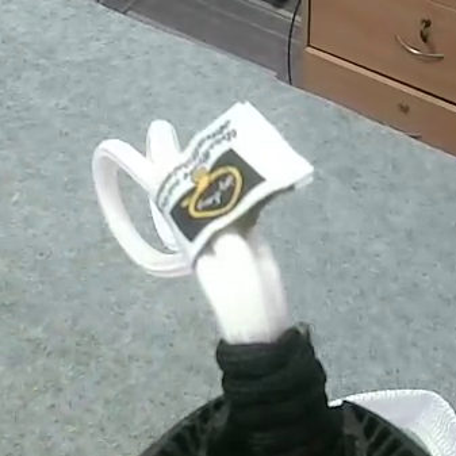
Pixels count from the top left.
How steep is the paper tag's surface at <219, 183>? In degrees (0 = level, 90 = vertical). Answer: 29°.
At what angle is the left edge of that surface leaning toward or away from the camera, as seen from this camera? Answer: 35° away.
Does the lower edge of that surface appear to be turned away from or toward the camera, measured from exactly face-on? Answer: Toward.
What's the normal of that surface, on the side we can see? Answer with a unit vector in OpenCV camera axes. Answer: [-0.52, -0.31, -0.79]
